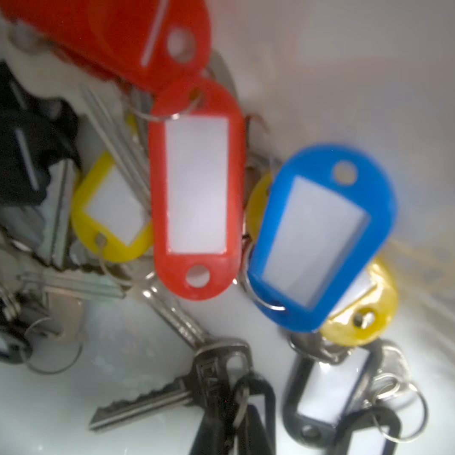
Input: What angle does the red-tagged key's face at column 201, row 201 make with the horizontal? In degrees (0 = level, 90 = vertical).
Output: 2 degrees
